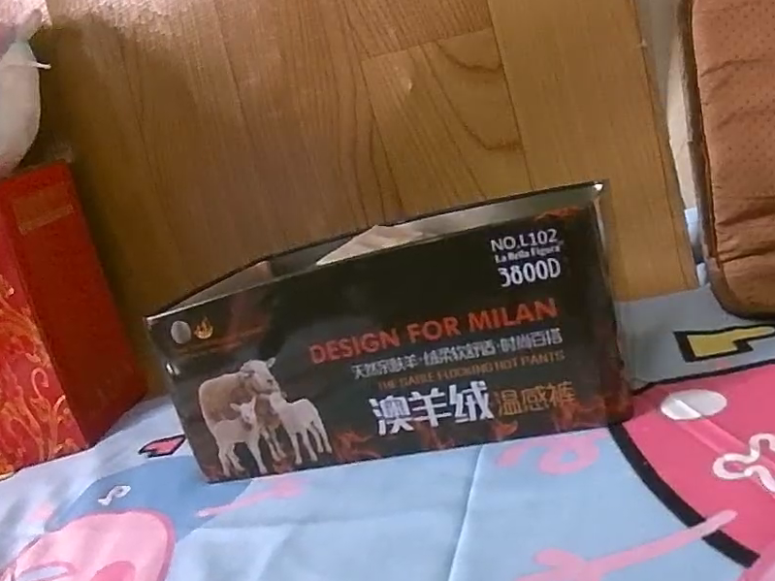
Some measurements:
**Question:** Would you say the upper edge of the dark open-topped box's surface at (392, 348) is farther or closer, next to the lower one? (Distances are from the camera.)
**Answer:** closer

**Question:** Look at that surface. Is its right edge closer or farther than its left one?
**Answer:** closer

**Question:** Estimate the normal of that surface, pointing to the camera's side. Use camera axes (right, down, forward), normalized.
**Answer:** [-0.32, 0.24, -0.92]

